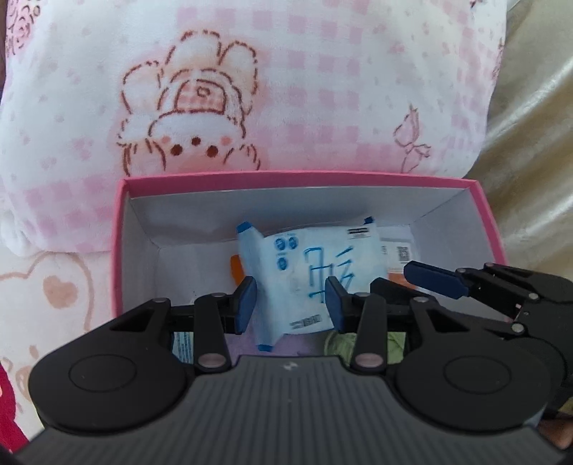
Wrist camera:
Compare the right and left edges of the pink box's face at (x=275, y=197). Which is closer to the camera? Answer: the left edge
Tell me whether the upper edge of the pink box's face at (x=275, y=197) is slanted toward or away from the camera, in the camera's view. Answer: toward the camera
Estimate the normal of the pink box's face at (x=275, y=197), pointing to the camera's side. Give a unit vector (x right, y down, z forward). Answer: [0.19, 0.93, -0.31]
